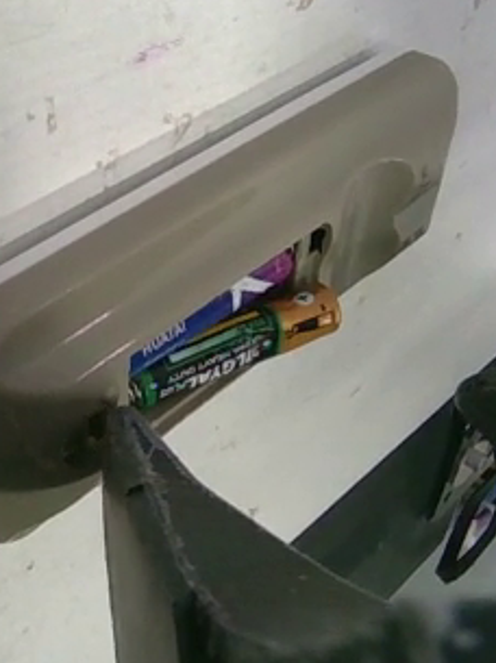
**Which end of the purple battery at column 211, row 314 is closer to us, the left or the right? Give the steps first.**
Ends: left column 126, row 368; right column 298, row 259
Axis, right to left (right, down, forward): [-0.63, 0.43, -0.65]
Result: the left end

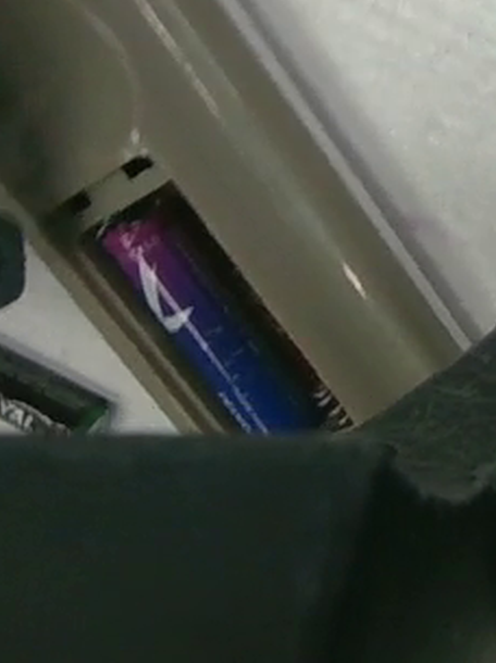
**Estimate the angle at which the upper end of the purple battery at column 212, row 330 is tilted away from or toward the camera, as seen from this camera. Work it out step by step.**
Ends: upper column 127, row 209; lower column 295, row 447
Axis, lower to upper (right, down, forward): [-0.56, -0.82, -0.13]
Result: toward the camera by 7°

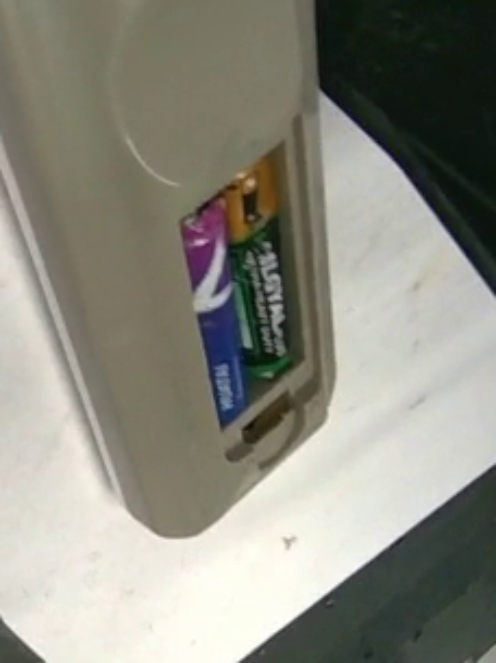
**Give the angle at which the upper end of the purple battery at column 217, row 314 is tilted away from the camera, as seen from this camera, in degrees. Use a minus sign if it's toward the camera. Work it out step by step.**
Ends: upper column 199, row 203; lower column 234, row 423
Axis, lower to upper (right, down, forward): [-0.10, -0.71, -0.70]
Result: -44

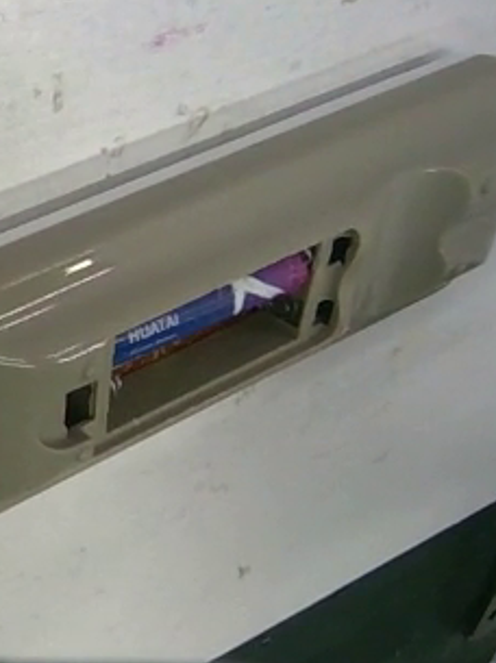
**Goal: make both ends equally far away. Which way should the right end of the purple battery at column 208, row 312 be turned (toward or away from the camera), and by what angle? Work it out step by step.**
Ends: right column 315, row 263; left column 109, row 357
Axis, left to right (right, down, forward): [0.66, -0.34, 0.67]
Result: turn it toward the camera by 41°

